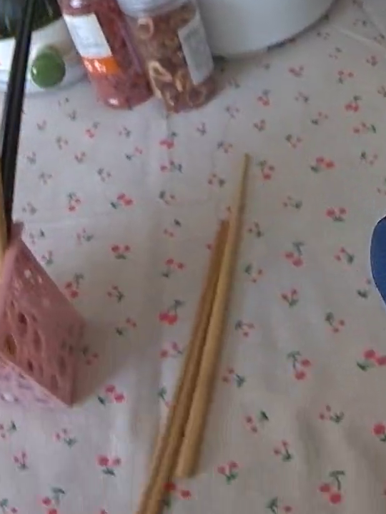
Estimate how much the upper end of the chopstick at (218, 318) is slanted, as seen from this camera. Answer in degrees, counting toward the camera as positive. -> -27
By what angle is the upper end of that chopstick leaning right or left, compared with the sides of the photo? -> Right by 11 degrees
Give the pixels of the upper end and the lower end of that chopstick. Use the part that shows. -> (246, 153) and (183, 478)
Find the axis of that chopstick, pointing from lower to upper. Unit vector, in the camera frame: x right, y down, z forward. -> (0.19, -0.84, 0.50)
